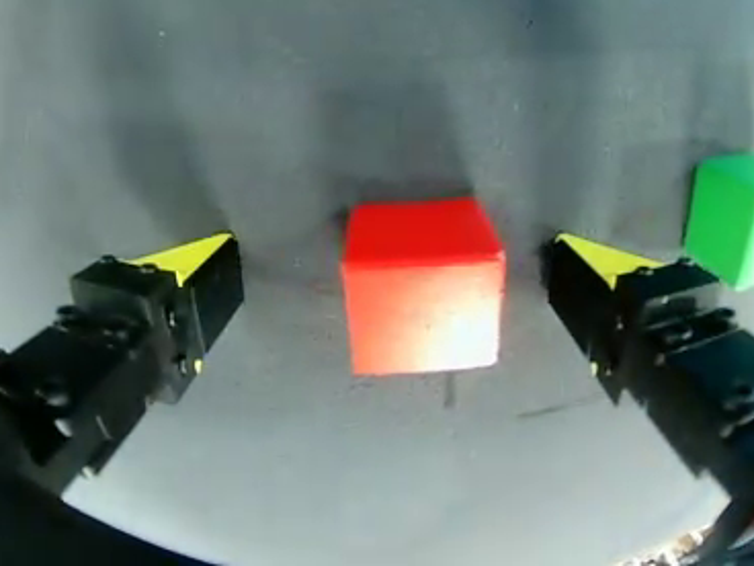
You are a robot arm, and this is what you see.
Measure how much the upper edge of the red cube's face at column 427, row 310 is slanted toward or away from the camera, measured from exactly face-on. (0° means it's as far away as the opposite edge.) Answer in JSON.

{"direction": "toward", "degrees": 36}

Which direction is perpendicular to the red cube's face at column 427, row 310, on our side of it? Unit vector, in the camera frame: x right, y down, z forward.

(0.00, 0.53, -0.85)

